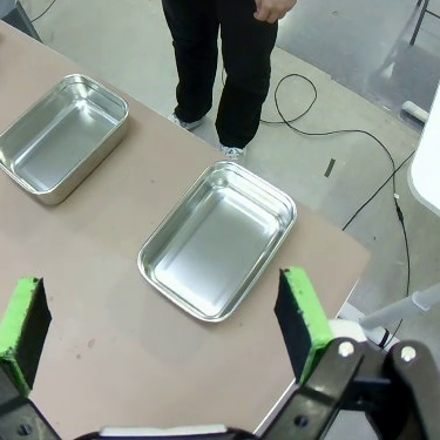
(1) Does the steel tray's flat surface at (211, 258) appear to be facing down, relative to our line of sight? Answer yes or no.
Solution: No.
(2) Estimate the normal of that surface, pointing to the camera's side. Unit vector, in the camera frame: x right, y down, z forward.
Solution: [0.10, -0.36, -0.93]
